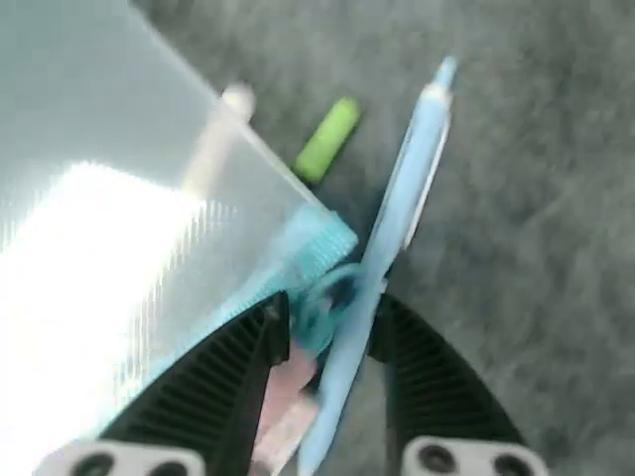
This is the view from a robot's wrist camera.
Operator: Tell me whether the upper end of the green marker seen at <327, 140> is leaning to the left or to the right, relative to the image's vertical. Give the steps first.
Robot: Ends: upper <355, 100>; lower <301, 178>
Result: To the right.
